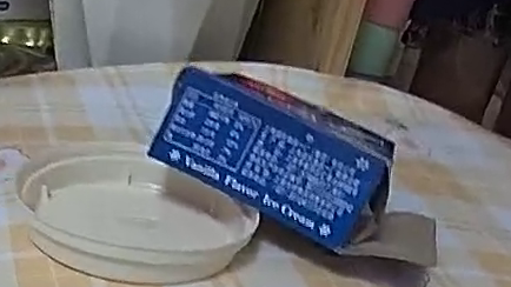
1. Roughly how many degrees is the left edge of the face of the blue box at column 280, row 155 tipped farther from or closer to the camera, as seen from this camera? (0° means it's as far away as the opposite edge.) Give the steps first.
Normal (right, down, forward): (-0.14, -0.02, -0.99)
Result: Farther by 6 deg.
